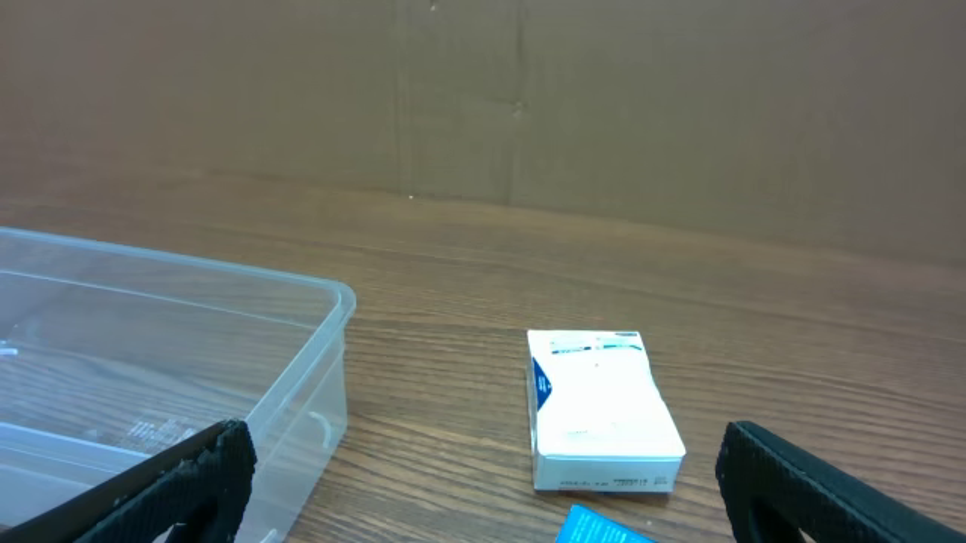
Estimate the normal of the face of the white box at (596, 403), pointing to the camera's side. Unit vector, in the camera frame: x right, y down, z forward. x=-0.02, y=-0.85, z=-0.52
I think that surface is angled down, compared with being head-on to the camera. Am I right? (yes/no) no
